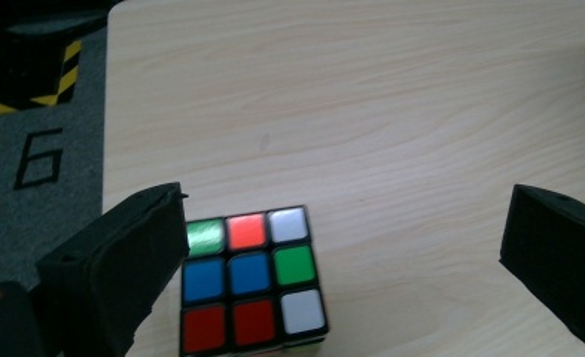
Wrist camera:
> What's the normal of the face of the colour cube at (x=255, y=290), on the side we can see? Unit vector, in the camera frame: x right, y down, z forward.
x=-0.06, y=-0.52, z=-0.85
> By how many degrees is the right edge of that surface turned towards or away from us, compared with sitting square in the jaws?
0 degrees.
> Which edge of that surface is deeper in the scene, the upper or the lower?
The upper edge.
